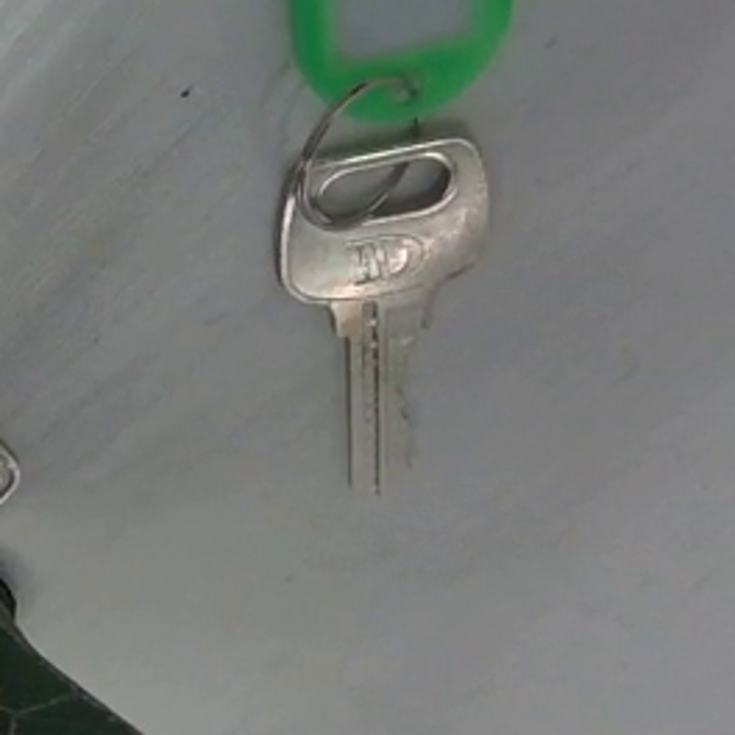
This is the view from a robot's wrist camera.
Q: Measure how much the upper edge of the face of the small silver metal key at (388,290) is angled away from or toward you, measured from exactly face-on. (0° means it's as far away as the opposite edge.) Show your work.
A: Normal (right, down, forward): [0.35, 0.54, -0.76]
Result: toward by 31 degrees
